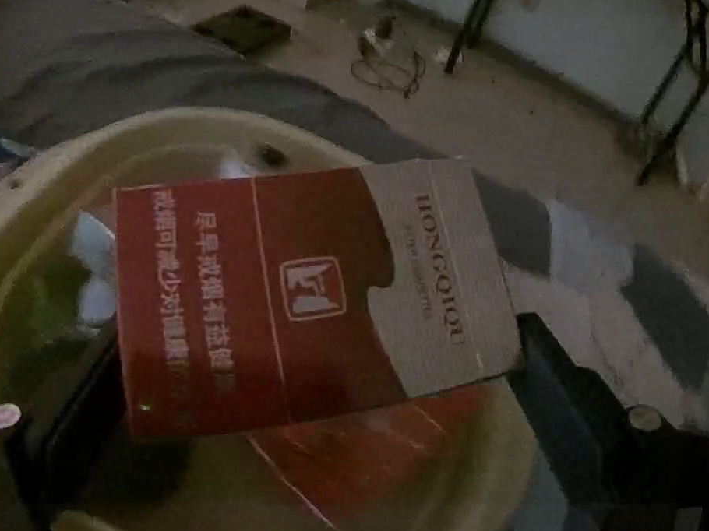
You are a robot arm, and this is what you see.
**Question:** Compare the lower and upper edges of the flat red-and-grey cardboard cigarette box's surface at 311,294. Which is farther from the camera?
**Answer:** the upper edge

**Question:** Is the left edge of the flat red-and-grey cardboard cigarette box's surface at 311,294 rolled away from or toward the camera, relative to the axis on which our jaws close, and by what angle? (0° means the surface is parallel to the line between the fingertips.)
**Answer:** 7 deg toward the camera

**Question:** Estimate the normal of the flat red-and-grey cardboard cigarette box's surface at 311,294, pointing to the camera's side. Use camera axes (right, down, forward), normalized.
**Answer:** [0.22, -0.27, -0.94]

